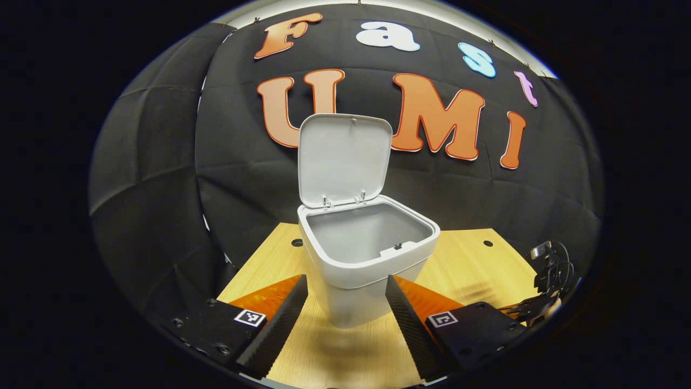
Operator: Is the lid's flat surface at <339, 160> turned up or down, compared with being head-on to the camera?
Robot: down
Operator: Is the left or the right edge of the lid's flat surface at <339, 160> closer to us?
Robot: left
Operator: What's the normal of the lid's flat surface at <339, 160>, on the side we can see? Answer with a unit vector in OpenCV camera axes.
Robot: (0.45, 0.43, -0.78)
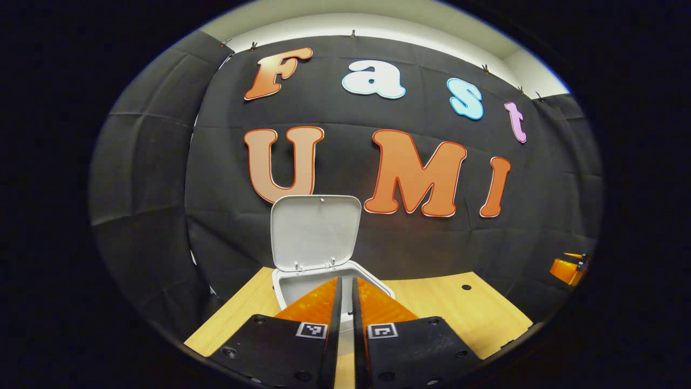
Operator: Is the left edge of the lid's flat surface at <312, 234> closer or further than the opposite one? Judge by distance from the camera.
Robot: closer
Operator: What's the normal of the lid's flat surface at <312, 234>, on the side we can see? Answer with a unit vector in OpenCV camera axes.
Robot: (0.48, 0.24, -0.84)
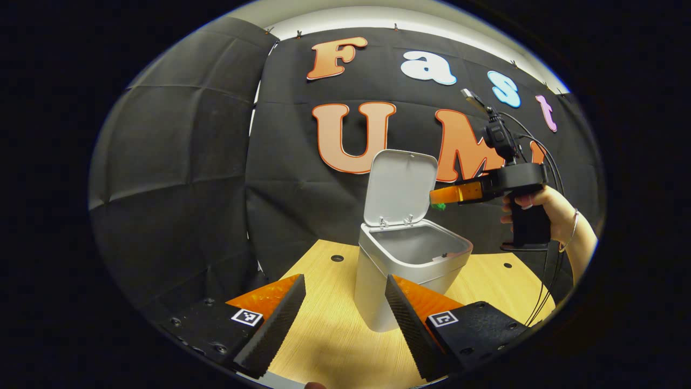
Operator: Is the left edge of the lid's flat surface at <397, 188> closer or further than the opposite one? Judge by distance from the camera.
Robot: closer
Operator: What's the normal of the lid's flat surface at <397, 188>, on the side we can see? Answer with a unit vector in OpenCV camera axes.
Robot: (0.29, 0.32, -0.90)
